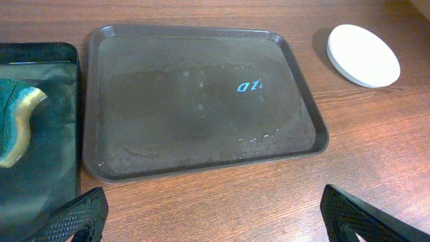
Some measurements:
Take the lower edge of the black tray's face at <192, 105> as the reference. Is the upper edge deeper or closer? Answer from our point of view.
Deeper
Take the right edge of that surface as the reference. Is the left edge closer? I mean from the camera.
Yes
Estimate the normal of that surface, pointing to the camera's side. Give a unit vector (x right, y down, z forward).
(0.22, -0.46, -0.86)
